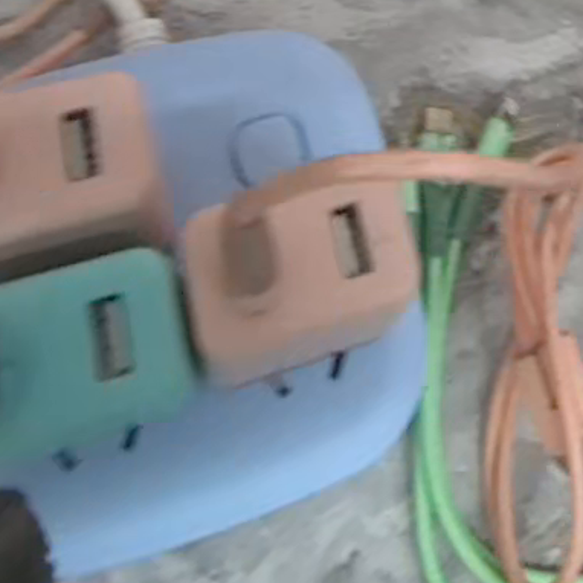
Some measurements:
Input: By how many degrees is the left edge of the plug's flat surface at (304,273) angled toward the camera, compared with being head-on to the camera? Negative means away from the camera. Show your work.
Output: Normal (right, down, forward): [0.05, -0.11, -0.99]
Result: 3
